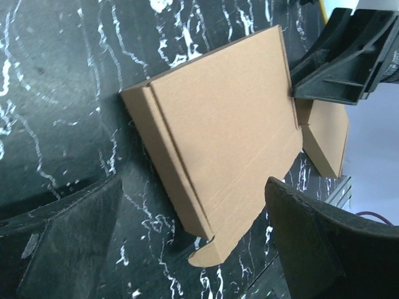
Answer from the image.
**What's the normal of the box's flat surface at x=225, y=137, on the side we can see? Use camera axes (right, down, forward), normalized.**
(0.73, 0.04, -0.68)

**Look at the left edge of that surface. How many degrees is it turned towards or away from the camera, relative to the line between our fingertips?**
46° towards

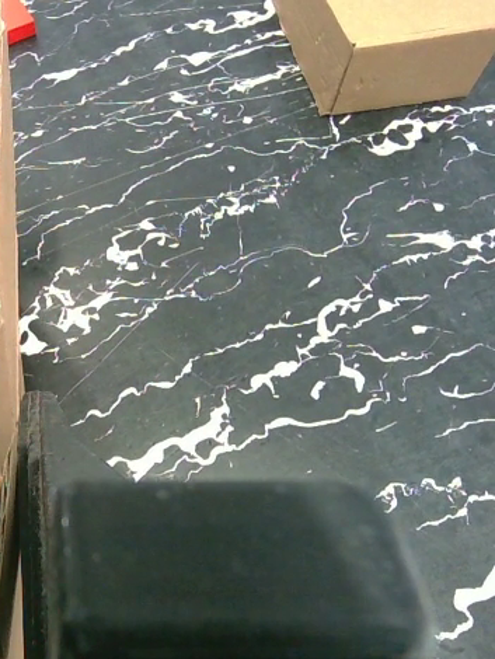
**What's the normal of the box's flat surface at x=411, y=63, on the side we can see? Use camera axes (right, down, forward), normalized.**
(0.21, 0.86, -0.46)

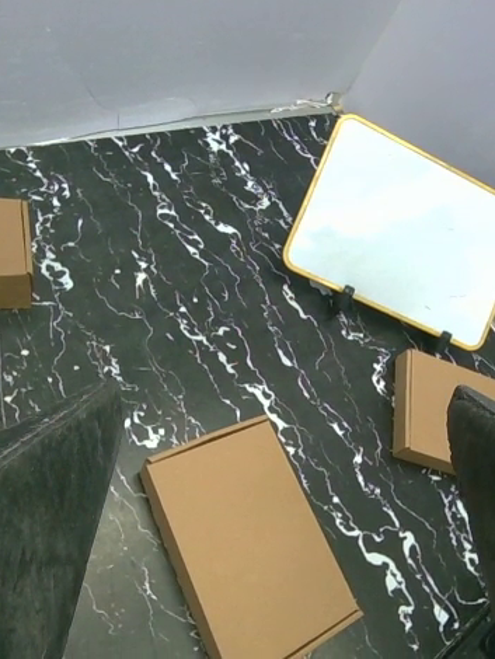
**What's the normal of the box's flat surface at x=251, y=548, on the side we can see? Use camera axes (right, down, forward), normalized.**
(0.33, -0.48, -0.81)

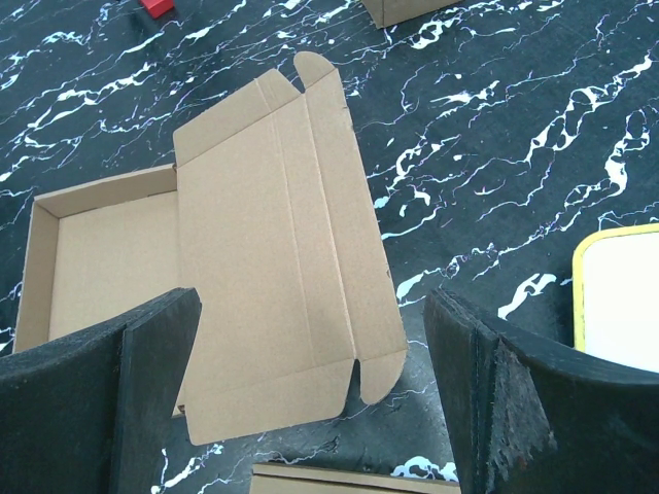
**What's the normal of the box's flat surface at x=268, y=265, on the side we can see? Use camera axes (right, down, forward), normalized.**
(-0.45, -0.28, -0.85)

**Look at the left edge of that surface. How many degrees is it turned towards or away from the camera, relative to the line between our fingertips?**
28° away

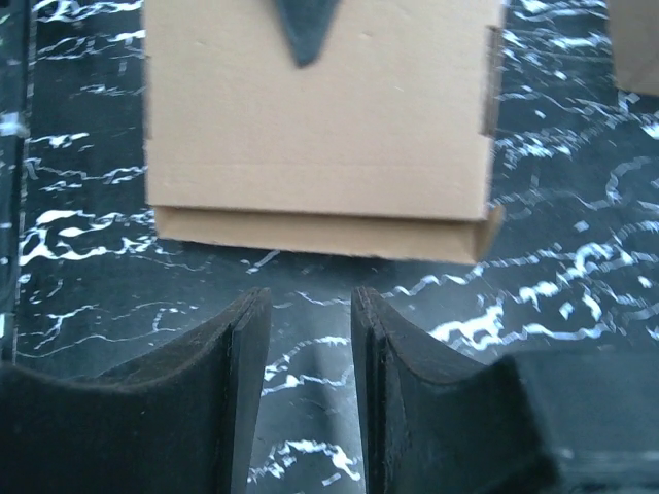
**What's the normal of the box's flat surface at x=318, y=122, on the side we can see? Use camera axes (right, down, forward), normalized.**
(-0.26, 0.11, -0.96)

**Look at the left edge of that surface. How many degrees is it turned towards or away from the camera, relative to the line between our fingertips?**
17° away

